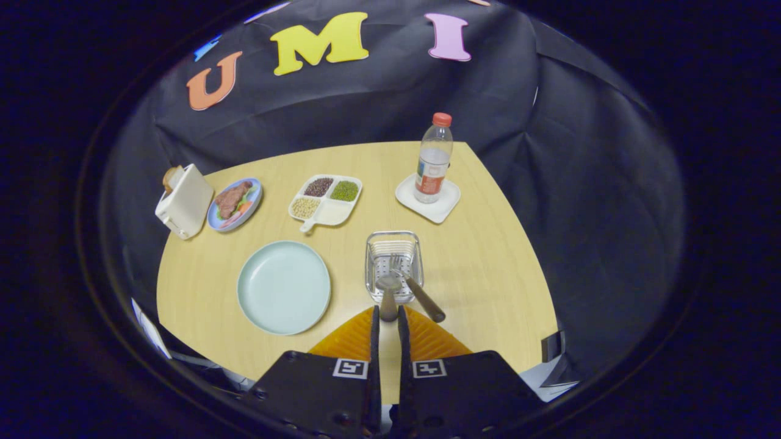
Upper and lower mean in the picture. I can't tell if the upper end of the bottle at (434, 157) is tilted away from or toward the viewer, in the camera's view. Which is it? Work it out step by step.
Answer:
Ends: upper (444, 113); lower (424, 202)
Axis, lower to upper (right, down, forward): (0.05, -0.69, -0.72)
Result: toward
